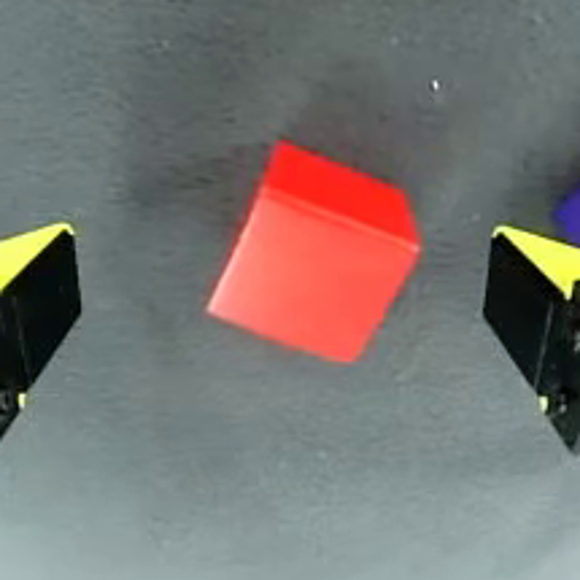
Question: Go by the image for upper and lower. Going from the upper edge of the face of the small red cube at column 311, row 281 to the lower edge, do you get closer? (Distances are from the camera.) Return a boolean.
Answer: false

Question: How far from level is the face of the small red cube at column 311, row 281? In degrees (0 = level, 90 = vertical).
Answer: 0°

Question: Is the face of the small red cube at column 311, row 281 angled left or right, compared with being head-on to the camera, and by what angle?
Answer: left by 2°

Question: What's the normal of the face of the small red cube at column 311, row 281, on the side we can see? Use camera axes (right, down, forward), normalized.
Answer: [-0.07, 0.51, -0.86]

